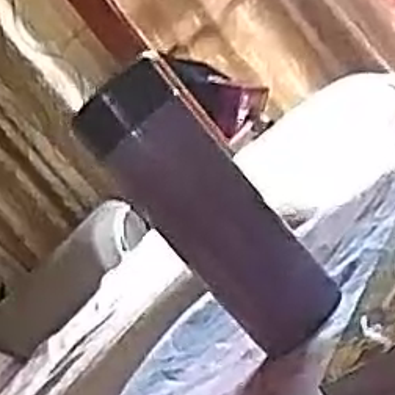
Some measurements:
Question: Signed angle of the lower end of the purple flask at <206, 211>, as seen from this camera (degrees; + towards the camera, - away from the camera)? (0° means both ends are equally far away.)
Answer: -3

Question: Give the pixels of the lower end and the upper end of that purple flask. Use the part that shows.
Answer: <314, 334> and <102, 86>

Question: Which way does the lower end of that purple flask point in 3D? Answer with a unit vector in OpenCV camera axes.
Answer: (0.66, 0.75, 0.03)

